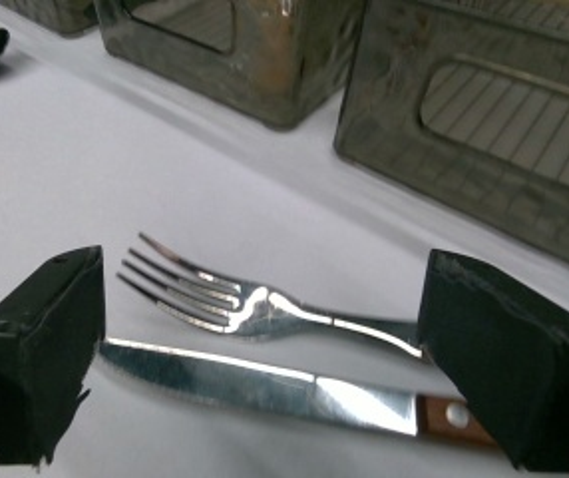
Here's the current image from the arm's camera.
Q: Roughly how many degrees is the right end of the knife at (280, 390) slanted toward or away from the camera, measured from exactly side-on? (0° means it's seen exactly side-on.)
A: 1° toward
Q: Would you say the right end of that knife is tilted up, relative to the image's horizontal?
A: nope
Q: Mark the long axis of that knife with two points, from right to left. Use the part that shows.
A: (494, 433) and (98, 353)
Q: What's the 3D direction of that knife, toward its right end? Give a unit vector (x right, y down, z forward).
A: x=0.99, y=0.13, z=-0.05
